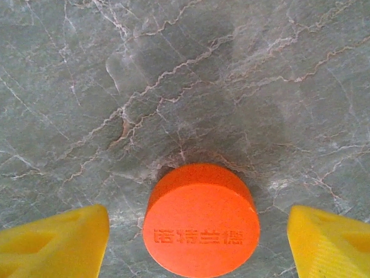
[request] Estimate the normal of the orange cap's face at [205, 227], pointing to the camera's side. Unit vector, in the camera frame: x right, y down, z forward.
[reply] [-0.06, 0.40, -0.92]
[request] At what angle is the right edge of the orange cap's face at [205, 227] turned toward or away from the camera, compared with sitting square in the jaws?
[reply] 1° toward
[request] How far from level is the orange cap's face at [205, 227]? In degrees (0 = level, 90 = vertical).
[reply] 3°
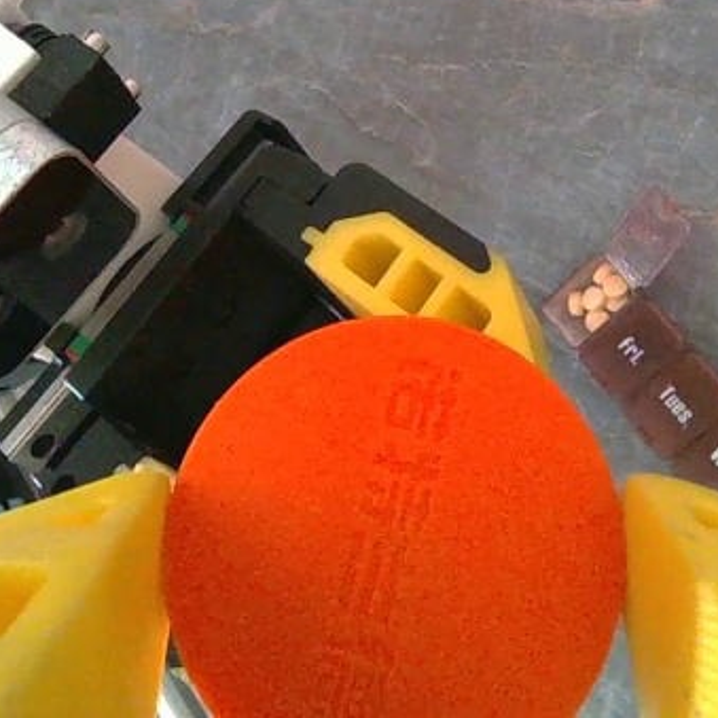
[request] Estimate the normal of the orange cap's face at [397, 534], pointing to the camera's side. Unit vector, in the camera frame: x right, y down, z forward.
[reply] [0.01, -0.11, -0.99]
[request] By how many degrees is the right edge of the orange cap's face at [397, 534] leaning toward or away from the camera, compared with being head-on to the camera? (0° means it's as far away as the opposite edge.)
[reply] 3° away
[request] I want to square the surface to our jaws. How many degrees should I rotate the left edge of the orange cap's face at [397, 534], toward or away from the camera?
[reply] Turn it 4° away from the camera
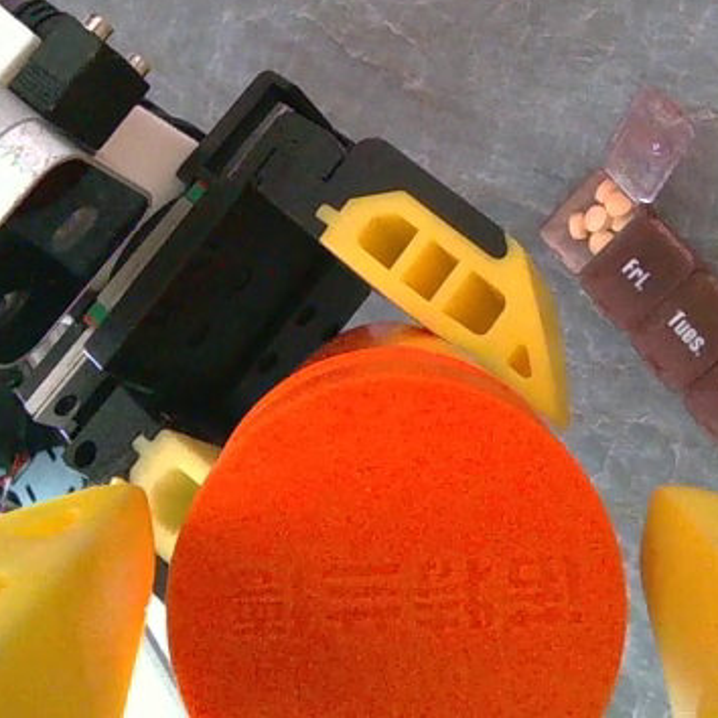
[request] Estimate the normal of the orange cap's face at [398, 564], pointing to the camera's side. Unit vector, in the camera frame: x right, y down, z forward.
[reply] [0.00, 0.08, -1.00]
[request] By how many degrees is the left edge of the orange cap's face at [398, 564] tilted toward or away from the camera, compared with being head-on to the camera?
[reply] 3° toward
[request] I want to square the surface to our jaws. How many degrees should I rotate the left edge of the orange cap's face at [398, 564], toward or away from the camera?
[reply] Turn it 3° away from the camera
